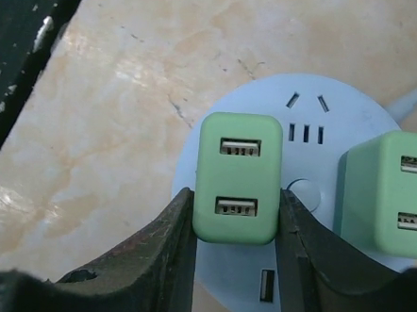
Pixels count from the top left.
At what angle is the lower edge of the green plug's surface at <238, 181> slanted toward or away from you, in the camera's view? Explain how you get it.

Normal (right, down, forward): (-0.04, -0.14, -0.99)
Result: Toward by 4 degrees.

